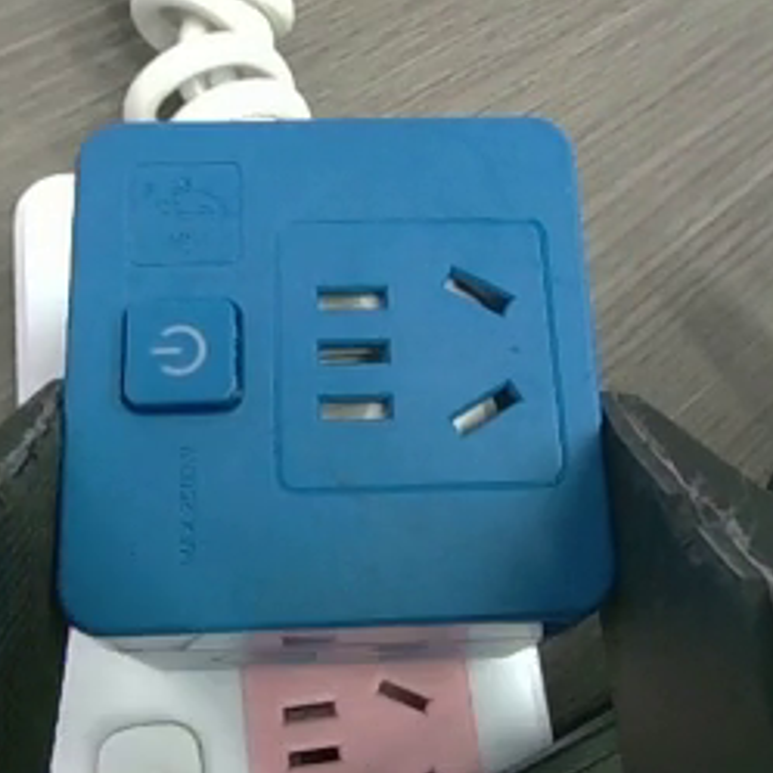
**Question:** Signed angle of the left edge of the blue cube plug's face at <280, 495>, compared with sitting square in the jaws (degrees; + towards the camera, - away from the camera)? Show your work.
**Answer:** Normal (right, down, forward): x=0.06, y=-0.22, z=-0.97
Line between the fingertips: x=1.00, y=0.00, z=0.02
Result: 2

